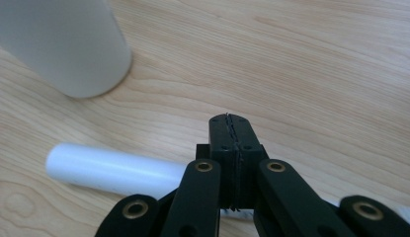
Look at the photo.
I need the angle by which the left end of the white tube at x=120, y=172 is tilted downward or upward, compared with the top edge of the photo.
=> 11 degrees up.
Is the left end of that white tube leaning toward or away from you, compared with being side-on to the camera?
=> Away.
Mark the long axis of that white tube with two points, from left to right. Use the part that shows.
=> x=47, y=158 and x=182, y=184
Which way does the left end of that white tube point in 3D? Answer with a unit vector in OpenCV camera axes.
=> [-0.98, -0.13, 0.17]
